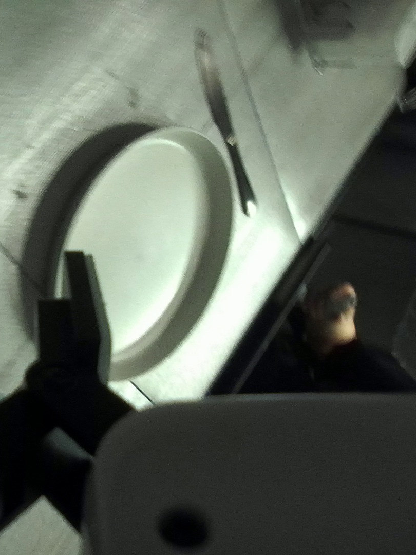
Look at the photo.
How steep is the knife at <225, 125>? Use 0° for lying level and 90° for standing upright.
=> 1°
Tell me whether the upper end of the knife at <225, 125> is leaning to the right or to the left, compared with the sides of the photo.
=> Left
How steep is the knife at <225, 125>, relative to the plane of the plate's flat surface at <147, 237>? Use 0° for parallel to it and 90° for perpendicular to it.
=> 1°
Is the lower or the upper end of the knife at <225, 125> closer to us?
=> Upper
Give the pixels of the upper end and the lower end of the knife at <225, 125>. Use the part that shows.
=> <195, 31> and <253, 215>
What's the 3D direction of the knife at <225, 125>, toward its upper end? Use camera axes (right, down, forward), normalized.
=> x=-0.25, y=-0.62, z=-0.74
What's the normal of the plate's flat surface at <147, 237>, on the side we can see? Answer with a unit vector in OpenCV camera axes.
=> x=0.81, y=0.30, z=-0.51
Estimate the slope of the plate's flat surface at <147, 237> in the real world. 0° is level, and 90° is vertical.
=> 1°
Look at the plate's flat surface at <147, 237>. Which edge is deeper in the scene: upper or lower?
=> Lower
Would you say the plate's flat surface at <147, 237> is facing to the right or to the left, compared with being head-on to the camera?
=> Right
